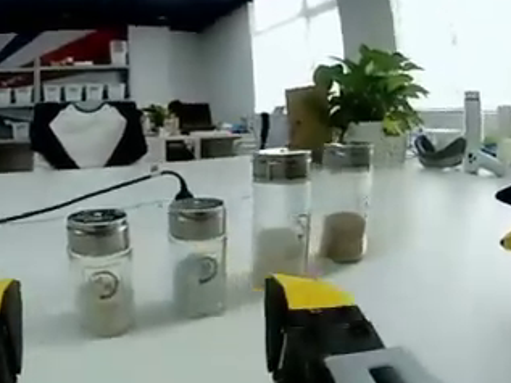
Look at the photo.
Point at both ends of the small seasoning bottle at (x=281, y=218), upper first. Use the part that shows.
(x=281, y=148) and (x=277, y=287)
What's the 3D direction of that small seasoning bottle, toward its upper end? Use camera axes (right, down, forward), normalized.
x=-0.02, y=-0.99, z=-0.17
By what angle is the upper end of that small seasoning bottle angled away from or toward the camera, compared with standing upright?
3 degrees away
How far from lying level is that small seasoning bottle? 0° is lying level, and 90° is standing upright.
87 degrees
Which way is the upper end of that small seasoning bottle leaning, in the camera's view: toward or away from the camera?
toward
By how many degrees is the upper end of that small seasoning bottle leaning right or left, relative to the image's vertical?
1 degree right
